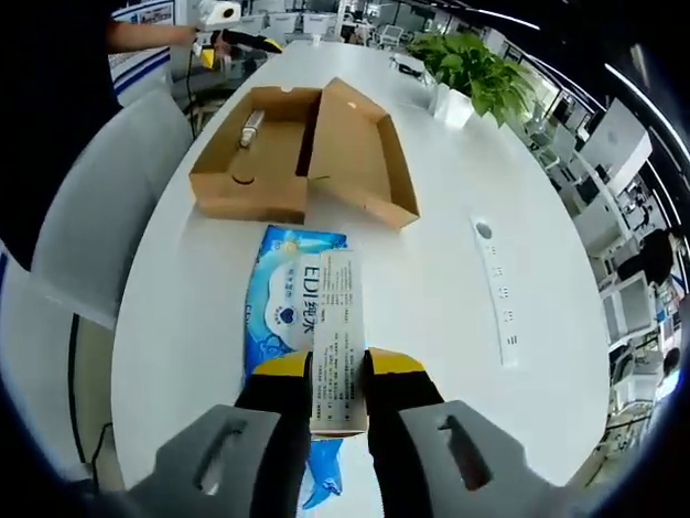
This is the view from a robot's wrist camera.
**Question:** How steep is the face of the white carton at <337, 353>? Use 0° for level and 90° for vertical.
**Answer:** 19°

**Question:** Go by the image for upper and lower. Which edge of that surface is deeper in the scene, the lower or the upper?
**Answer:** upper

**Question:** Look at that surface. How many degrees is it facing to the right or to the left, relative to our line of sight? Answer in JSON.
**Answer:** {"direction": "right", "degrees": 1}

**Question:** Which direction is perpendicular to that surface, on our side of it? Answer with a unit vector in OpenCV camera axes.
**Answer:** (0.04, -0.71, -0.71)

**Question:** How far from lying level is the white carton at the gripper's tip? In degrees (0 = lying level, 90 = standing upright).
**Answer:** 17°

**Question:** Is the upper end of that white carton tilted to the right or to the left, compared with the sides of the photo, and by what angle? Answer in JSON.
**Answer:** {"direction": "right", "degrees": 2}

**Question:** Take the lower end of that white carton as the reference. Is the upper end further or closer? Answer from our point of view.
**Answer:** further

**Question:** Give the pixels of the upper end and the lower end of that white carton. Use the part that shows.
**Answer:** <340, 248> and <334, 437>

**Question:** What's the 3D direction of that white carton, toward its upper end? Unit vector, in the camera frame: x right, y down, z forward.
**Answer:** (0.00, -0.71, 0.70)

